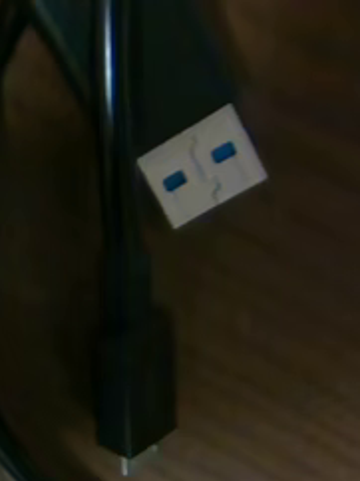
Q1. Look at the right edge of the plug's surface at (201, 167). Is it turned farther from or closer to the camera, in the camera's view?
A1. Farther

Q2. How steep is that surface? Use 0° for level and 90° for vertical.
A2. 0 deg

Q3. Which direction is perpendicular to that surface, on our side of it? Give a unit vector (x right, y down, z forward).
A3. x=0.32, y=0.20, z=-0.93

